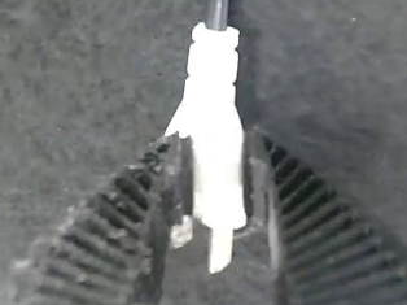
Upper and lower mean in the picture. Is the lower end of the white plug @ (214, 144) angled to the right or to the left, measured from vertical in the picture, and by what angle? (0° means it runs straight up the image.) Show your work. Ends: lower (225, 272); upper (204, 23)
Result: Right by 5°
